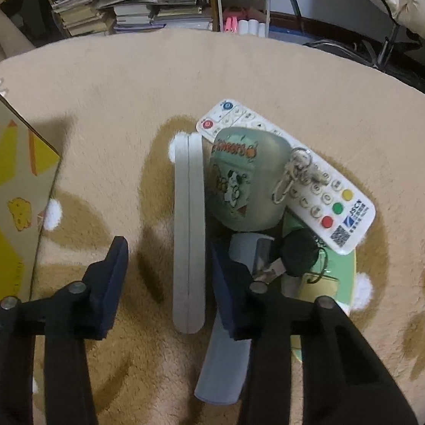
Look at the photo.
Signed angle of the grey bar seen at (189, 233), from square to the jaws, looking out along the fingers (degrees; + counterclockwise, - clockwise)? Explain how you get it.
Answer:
Ends: upper (187, 132); lower (188, 333)
Axis, lower to upper (right, down, forward): x=-0.04, y=-0.97, z=0.24
Fingers: x=-0.19, y=-0.37, z=0.91
Result: -1
